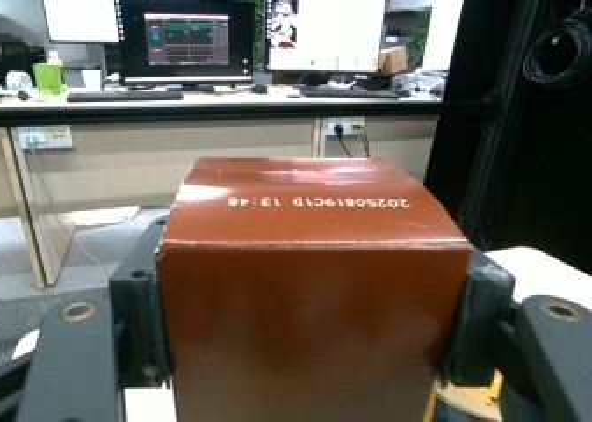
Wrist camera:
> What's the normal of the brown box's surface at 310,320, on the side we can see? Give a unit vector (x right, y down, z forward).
x=0.13, y=0.40, z=-0.91
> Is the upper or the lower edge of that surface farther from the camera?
lower
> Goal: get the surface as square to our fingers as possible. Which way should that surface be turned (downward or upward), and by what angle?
turn it 6 deg up
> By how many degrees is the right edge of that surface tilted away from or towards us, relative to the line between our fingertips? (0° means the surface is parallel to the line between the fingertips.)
2 deg away
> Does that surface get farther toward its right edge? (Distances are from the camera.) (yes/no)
yes
